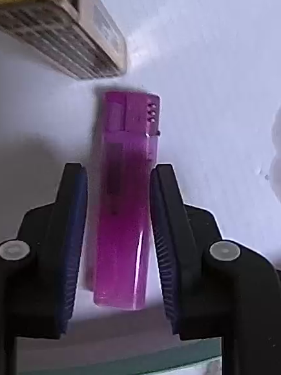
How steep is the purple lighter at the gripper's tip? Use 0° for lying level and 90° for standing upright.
1°.
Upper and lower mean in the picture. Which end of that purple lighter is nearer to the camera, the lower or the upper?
The upper end.
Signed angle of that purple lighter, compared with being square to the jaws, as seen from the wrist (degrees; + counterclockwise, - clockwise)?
-4
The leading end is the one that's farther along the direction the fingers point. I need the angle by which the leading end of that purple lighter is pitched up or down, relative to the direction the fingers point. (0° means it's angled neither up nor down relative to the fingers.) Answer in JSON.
{"direction": "up", "degrees": 65}
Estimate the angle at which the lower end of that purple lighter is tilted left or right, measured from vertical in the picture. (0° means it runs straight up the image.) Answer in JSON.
{"direction": "left", "degrees": 4}
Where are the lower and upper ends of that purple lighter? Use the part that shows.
(x=115, y=308) and (x=131, y=91)
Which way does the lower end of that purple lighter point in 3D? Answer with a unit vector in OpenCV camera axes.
x=-0.07, y=0.99, z=0.11
